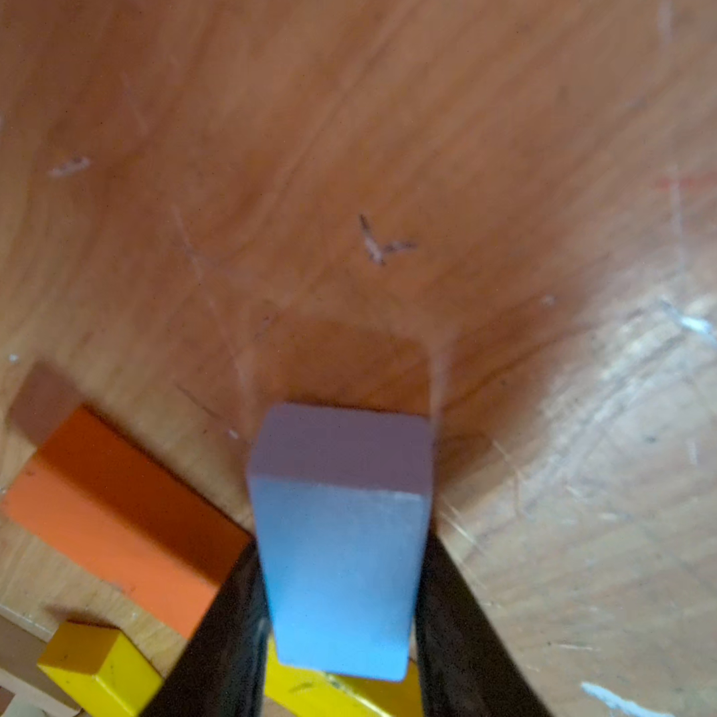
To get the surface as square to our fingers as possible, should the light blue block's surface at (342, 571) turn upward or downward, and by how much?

turn it 3 deg up

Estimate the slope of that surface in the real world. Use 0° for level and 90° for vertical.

7 deg

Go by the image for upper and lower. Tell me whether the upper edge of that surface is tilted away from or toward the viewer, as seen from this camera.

toward

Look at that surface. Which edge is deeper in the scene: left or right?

left

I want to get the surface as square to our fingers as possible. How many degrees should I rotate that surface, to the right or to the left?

turn it 7 deg right

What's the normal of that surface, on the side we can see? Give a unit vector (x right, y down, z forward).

[-0.10, 0.58, -0.81]

